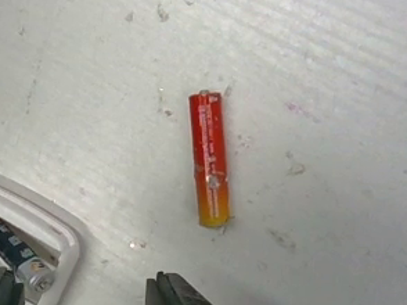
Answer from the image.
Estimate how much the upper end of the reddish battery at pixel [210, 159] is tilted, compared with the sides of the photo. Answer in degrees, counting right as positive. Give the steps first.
Ends: upper [204, 91]; lower [215, 227]
Result: -5

